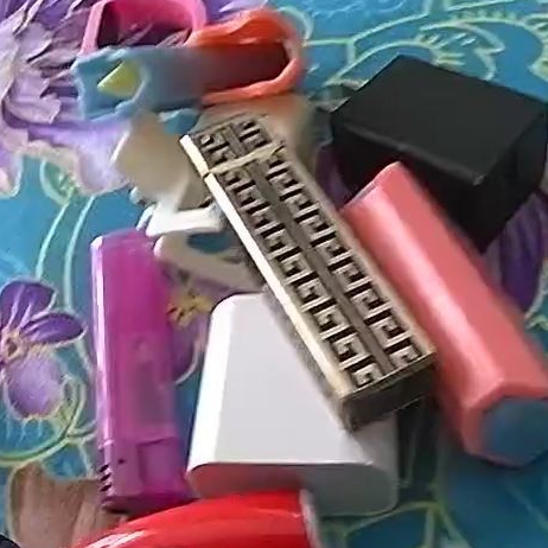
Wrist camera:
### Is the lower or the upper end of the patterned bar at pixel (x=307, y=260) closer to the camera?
Lower.

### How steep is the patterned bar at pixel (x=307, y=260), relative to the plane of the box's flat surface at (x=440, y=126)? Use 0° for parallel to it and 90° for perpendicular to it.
5 degrees.

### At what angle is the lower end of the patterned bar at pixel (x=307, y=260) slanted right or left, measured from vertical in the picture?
33 degrees right.

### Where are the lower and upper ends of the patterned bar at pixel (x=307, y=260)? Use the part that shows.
(x=404, y=411) and (x=210, y=109)

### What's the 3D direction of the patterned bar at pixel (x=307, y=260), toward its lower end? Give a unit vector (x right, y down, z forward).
(0.42, 0.70, -0.57)

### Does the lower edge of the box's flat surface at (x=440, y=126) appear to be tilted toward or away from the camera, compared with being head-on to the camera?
Toward.

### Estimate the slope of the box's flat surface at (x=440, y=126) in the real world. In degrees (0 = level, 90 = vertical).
5 degrees.

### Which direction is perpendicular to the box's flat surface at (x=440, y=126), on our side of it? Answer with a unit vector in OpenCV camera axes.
(-0.23, -0.61, -0.76)

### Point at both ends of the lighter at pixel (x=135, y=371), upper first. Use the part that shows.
(x=127, y=230) and (x=149, y=512)

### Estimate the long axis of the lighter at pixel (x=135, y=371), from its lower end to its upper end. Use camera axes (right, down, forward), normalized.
(-0.17, -0.74, 0.65)

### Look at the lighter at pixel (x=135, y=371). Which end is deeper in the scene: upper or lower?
Upper.

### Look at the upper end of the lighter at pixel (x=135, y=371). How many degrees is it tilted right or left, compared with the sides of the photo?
5 degrees left.

